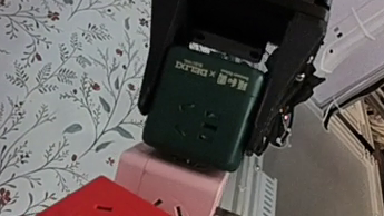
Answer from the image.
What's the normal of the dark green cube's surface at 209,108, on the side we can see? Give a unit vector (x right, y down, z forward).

[-0.18, 0.02, -0.98]

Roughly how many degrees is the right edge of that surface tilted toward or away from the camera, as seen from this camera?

8 degrees toward

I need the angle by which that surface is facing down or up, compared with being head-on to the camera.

1 degree down

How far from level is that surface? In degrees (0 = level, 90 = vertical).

62 degrees

